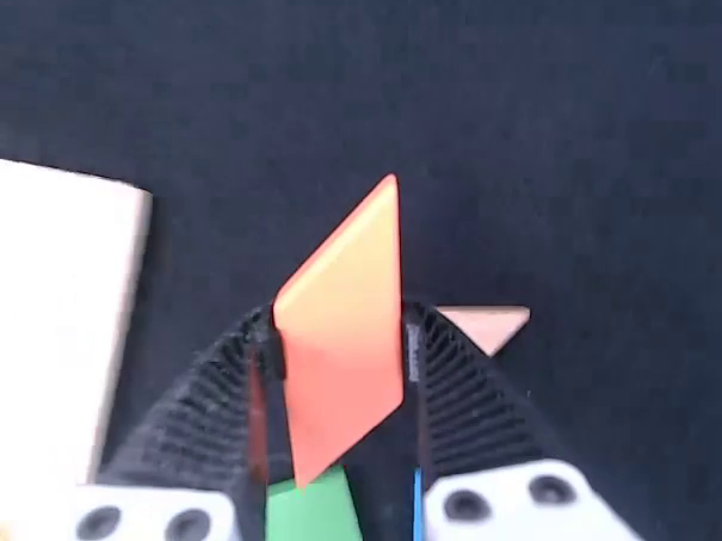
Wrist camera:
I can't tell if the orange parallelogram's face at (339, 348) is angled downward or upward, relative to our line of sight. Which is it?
downward

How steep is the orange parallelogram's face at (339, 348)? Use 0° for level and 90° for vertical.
24 deg

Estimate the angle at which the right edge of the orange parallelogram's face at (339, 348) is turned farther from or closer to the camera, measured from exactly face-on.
6 deg closer to the camera

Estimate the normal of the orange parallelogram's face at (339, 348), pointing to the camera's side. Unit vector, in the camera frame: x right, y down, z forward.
x=-0.06, y=0.41, z=-0.91

